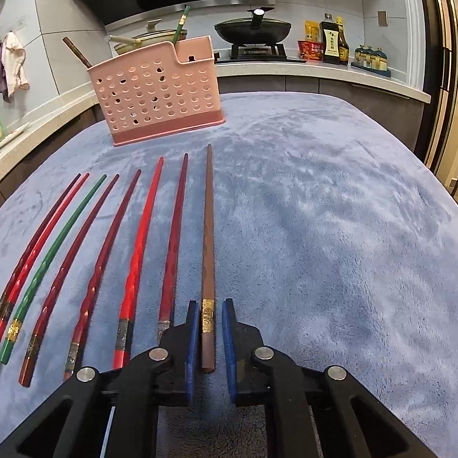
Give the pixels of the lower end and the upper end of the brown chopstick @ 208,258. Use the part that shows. 207,372 and 209,144
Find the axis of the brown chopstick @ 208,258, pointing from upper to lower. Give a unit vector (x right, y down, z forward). [0.05, 0.69, -0.73]
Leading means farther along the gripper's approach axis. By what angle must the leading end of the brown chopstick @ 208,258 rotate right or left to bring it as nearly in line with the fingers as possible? 0°
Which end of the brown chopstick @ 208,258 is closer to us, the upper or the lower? the lower end
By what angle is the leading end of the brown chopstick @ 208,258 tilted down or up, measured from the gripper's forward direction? up by 33°
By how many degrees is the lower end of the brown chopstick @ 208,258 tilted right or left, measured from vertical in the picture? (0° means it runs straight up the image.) 0°
